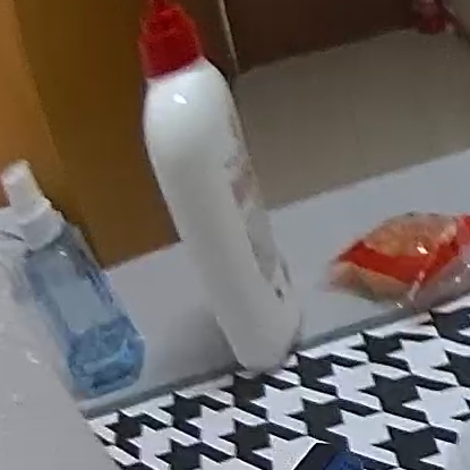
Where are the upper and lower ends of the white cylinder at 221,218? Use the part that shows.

175,69 and 280,364

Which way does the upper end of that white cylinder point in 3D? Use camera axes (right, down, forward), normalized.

(-0.34, -0.86, -0.37)

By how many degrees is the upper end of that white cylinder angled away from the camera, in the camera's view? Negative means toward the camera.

-21

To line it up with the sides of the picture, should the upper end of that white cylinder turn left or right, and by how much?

turn it right by 20 degrees

